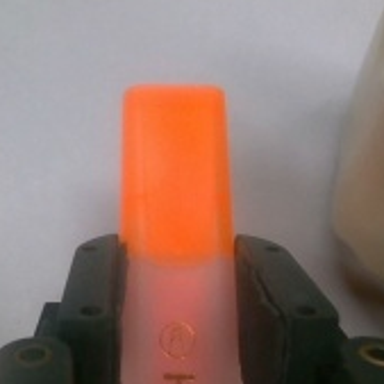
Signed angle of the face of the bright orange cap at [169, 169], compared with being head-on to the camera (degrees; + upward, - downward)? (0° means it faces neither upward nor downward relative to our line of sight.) 25
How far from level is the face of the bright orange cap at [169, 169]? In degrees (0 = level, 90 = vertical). 10°.
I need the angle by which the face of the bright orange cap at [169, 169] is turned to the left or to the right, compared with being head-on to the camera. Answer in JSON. {"direction": "left", "degrees": 6}
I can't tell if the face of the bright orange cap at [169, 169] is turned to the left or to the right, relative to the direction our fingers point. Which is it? Left.
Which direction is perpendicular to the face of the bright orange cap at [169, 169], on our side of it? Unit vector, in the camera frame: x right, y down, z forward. [-0.05, -0.38, -0.92]
